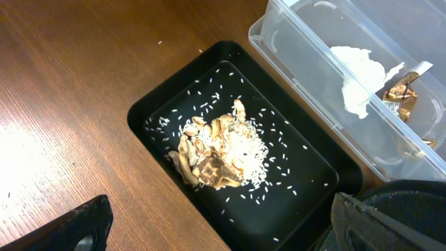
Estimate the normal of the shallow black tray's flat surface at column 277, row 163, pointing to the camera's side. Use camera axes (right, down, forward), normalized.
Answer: x=0.06, y=-0.25, z=-0.97
